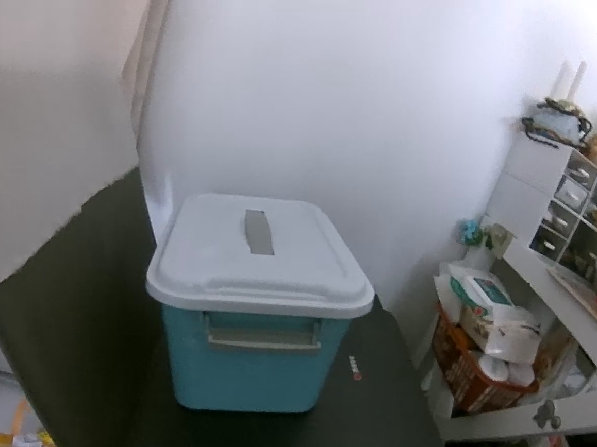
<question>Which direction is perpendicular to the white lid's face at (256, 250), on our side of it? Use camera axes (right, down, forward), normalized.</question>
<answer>x=0.18, y=-0.93, z=-0.32</answer>
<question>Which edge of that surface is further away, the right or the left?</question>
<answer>the right edge</answer>
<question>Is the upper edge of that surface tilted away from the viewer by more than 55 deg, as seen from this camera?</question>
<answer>yes</answer>
